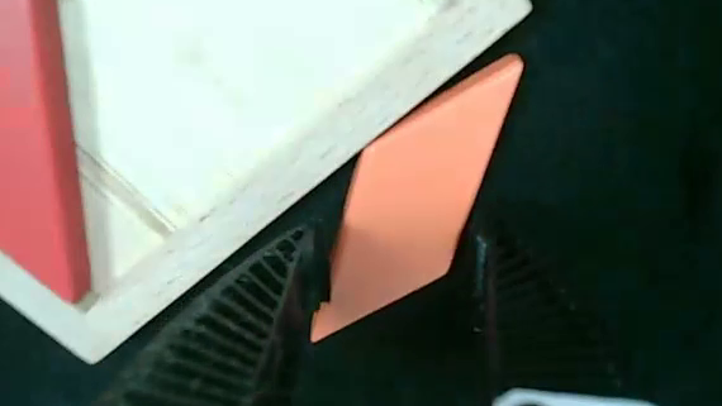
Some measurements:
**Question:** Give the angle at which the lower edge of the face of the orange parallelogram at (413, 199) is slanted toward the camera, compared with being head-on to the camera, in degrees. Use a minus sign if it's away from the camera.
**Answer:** -27

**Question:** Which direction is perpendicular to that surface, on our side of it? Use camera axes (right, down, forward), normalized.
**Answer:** x=0.05, y=0.46, z=-0.89

